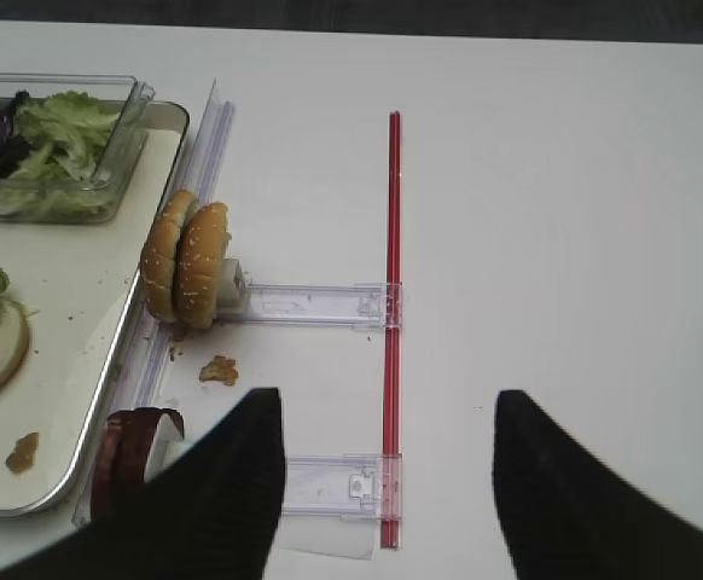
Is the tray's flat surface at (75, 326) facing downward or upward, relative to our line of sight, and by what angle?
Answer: 35 degrees up
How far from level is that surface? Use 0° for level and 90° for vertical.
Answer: 1 degree
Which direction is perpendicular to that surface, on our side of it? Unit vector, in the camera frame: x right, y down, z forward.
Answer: x=-0.01, y=-0.59, z=-0.81
